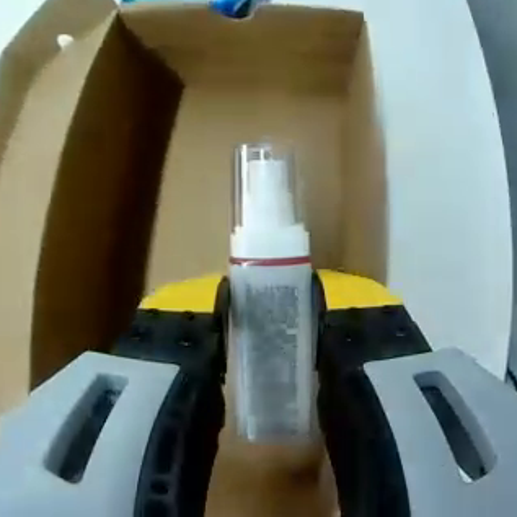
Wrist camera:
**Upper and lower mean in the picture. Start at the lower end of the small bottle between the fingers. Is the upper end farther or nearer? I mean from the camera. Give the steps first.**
Ends: upper (x=270, y=144); lower (x=269, y=441)
Axis, lower to upper (right, down, forward): (0.01, -1.00, -0.09)
Result: Nearer.

